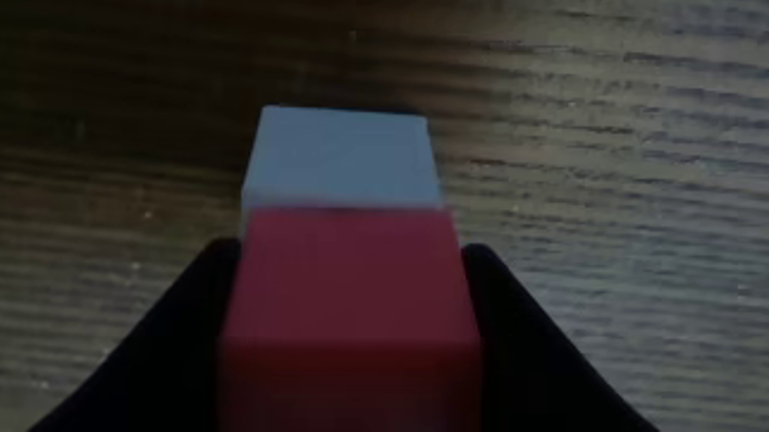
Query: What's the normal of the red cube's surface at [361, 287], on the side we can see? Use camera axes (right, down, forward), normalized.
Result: x=0.10, y=-0.82, z=-0.56
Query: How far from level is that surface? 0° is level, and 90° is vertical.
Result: 86°
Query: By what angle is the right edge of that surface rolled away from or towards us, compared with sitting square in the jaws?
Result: 5° away
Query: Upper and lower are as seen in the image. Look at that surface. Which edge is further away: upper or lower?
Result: Upper
